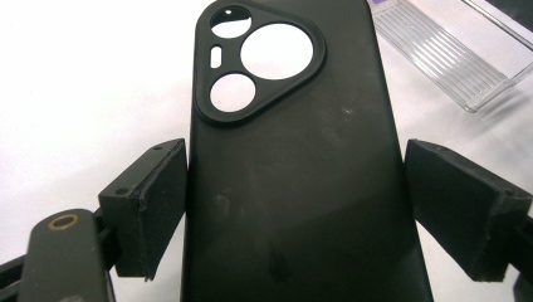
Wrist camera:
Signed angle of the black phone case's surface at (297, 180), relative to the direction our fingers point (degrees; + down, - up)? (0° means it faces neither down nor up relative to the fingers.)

-34

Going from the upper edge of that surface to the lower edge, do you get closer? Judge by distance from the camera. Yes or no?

yes

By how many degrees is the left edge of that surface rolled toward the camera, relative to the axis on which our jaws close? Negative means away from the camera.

-5

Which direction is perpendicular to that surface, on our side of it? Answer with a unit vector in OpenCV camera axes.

(-0.09, -0.29, -0.95)

